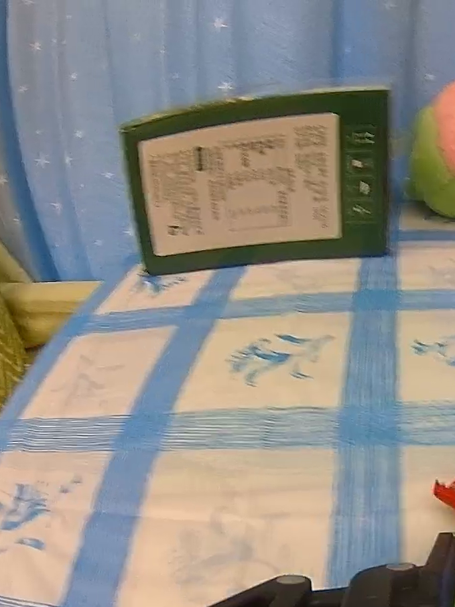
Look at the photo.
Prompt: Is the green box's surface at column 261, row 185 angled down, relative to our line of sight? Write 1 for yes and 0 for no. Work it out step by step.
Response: Normal (right, down, forward): x=-0.28, y=0.44, z=-0.85
Result: 1

